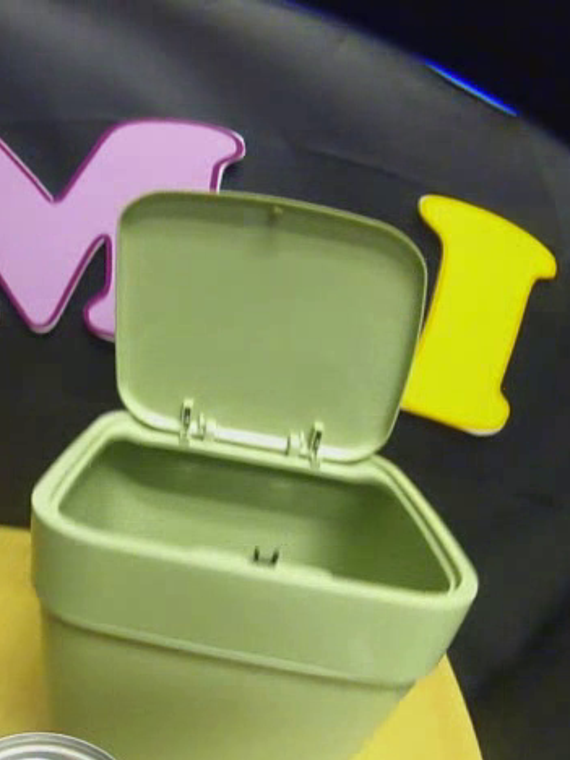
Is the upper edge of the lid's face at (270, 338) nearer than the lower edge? Yes.
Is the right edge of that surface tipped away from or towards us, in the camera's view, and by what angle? Away by 2°.
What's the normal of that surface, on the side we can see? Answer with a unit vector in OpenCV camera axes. x=0.06, y=0.25, z=-0.97
